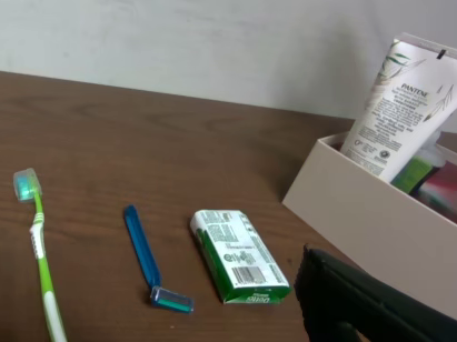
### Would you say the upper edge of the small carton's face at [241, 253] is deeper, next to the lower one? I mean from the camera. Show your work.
Normal (right, down, forward): (0.34, -0.78, -0.53)
Result: Yes.

